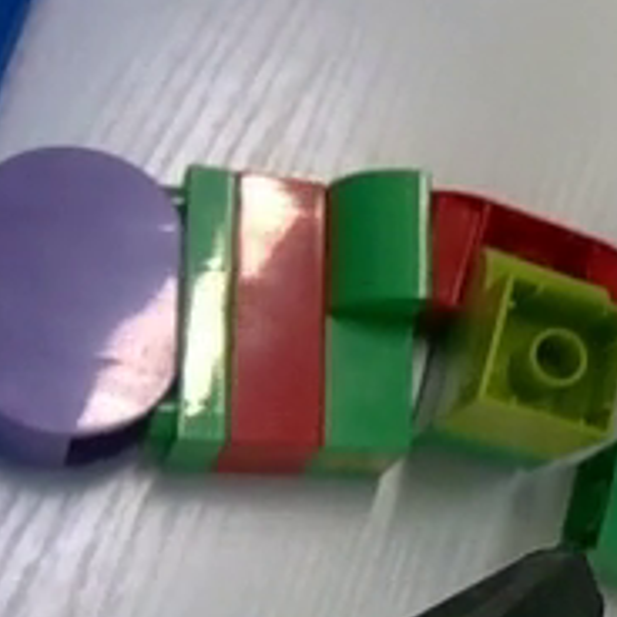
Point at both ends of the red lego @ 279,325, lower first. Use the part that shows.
277,471 and 281,178
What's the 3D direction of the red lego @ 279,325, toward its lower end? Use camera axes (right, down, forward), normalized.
x=-0.02, y=0.95, z=-0.32
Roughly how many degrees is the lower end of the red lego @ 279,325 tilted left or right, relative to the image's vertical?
Left by 1°
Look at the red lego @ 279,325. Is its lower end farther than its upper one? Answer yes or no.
No
